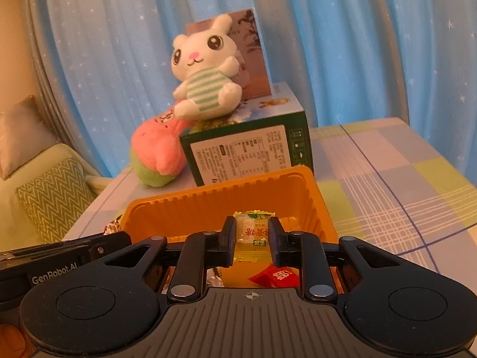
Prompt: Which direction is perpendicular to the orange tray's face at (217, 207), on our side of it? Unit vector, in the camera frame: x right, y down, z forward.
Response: [-0.07, 0.41, -0.91]

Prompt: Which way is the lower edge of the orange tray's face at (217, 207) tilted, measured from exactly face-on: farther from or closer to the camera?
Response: Farther

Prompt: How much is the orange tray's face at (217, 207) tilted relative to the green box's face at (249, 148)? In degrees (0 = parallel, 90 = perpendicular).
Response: 6°

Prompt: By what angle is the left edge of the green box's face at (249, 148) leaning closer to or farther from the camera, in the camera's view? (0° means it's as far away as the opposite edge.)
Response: Farther by 4°

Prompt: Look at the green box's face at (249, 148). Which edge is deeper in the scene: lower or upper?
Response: Lower

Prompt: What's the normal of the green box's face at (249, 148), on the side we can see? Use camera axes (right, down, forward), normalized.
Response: [-0.09, 0.50, -0.86]

